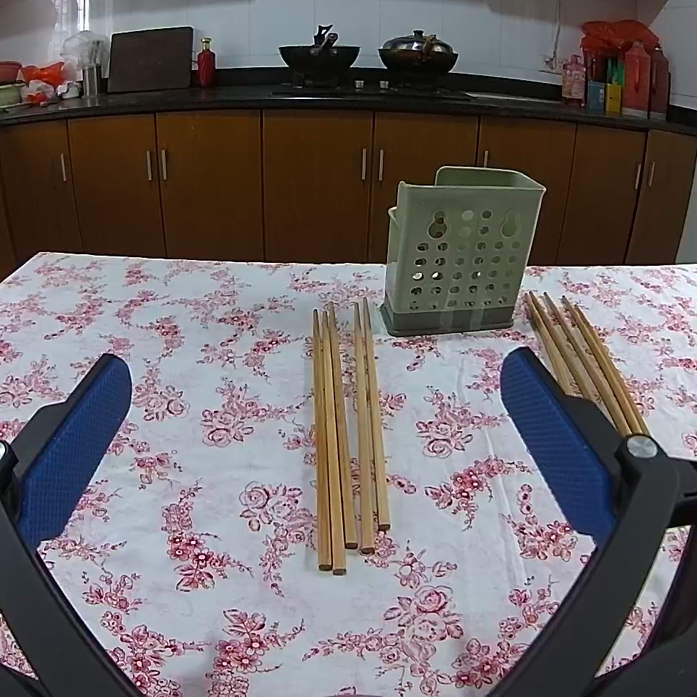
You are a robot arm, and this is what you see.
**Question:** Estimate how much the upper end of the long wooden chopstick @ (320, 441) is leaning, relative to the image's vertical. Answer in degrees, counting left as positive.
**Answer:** 2

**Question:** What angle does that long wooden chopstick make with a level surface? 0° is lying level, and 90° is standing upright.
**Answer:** 1 degree.

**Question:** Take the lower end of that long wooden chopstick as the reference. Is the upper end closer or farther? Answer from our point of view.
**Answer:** Farther.

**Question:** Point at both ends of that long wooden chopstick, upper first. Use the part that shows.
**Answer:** (316, 310) and (325, 571)

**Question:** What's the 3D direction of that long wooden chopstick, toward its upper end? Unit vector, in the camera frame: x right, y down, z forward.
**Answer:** (-0.08, -0.58, 0.81)

